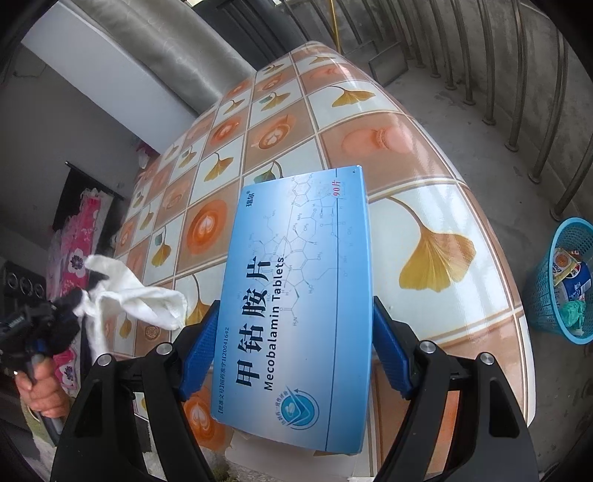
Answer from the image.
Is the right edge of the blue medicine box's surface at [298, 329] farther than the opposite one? No.
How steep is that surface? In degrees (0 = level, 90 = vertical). 9 deg.
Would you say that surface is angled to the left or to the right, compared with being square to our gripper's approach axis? Left.
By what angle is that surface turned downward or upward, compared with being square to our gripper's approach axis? Up by 37 deg.
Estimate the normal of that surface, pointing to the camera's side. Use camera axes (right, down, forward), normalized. (-0.36, -0.37, -0.86)
